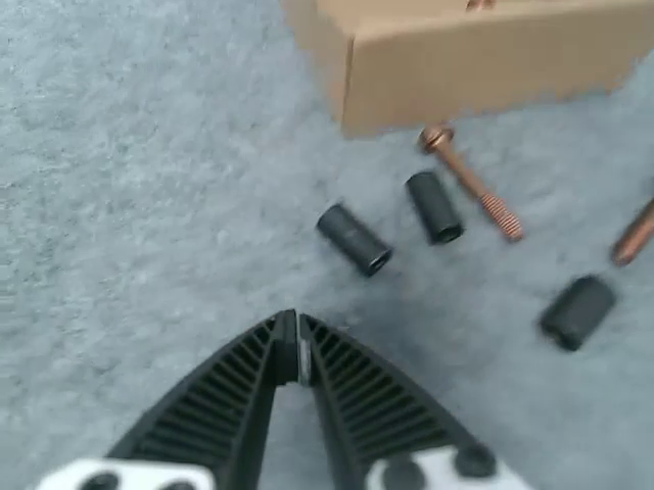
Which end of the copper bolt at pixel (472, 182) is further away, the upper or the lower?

The upper end.

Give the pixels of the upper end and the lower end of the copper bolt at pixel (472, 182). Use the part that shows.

(425, 128) and (521, 238)

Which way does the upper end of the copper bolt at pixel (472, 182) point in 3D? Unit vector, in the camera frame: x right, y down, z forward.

x=-0.53, y=-0.78, z=0.33

